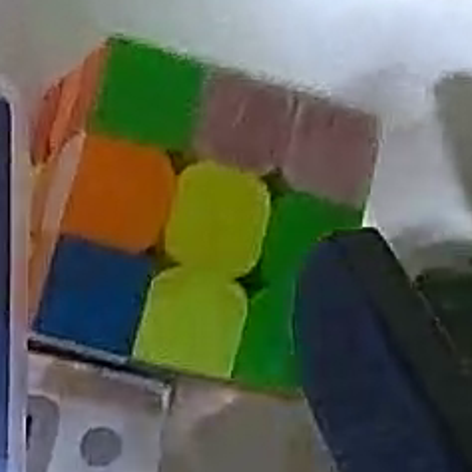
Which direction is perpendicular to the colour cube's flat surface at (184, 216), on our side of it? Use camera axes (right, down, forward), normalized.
(0.34, -0.06, -0.94)
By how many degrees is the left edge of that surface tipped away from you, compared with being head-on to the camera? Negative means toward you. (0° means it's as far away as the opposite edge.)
-17
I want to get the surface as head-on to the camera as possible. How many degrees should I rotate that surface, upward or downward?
Turn it down by 4°
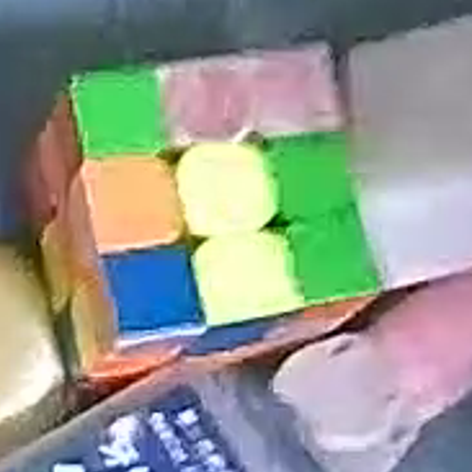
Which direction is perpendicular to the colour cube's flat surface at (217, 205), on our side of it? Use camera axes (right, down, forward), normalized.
(0.26, -0.25, -0.93)
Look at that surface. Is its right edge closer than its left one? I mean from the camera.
No
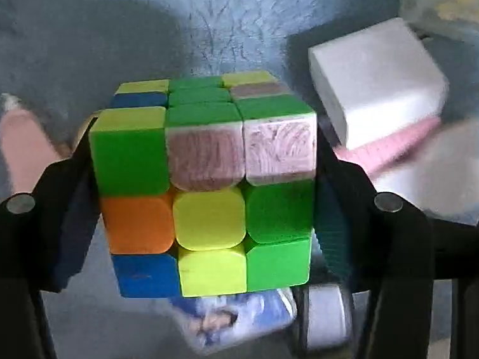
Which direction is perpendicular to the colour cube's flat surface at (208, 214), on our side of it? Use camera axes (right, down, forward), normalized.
(0.10, 0.41, -0.91)
